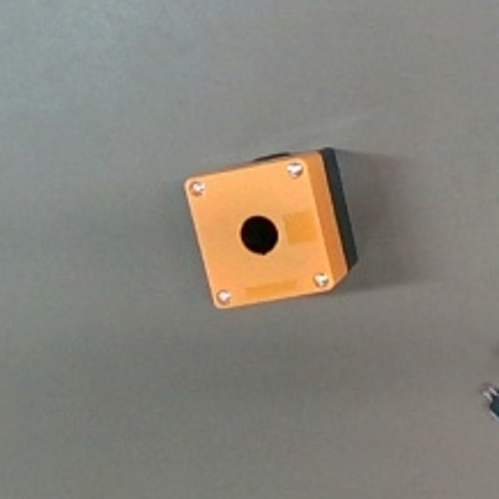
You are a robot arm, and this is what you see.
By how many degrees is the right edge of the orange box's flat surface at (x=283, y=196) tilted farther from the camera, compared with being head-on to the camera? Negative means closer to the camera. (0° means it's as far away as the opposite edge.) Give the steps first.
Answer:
Normal (right, down, forward): [-0.33, 0.22, -0.92]
Result: -18
